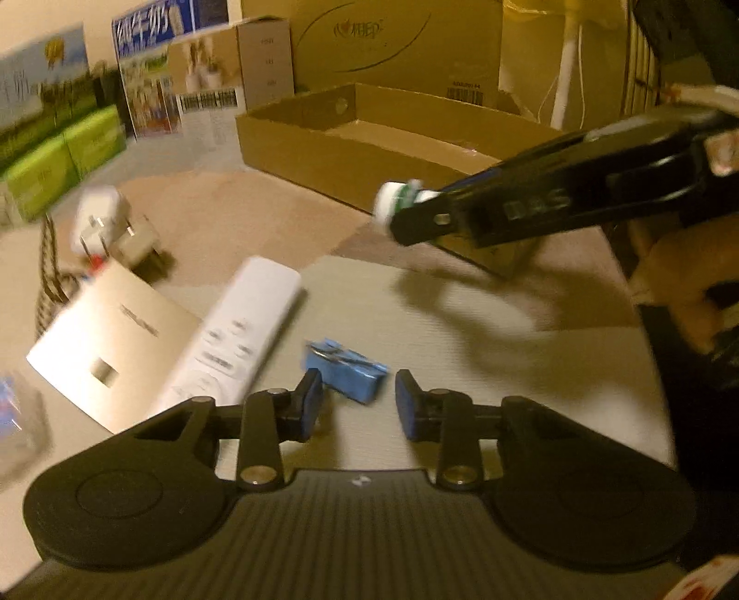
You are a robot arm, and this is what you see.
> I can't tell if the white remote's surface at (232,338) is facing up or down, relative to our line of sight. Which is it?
Up.
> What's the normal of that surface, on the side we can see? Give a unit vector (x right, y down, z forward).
(0.33, -0.54, -0.77)
